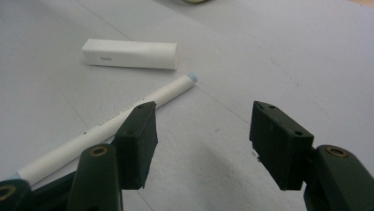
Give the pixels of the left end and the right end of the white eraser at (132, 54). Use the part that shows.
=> (82, 51) and (177, 57)
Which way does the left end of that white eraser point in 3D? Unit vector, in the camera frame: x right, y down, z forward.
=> [-0.99, -0.08, 0.06]
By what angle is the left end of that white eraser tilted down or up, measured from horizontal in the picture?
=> 4° up
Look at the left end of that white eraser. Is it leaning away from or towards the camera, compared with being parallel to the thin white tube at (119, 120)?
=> Away from the camera
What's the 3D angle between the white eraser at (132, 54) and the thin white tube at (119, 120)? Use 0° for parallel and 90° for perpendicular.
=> 46°
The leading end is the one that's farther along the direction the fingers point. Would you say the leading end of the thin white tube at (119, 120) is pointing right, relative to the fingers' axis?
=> Yep
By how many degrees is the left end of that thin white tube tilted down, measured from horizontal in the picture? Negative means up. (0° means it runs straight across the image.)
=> 31
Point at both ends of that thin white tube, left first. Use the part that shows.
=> (17, 182) and (194, 74)
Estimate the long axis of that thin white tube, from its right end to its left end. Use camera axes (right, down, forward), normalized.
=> [-0.77, 0.52, -0.37]
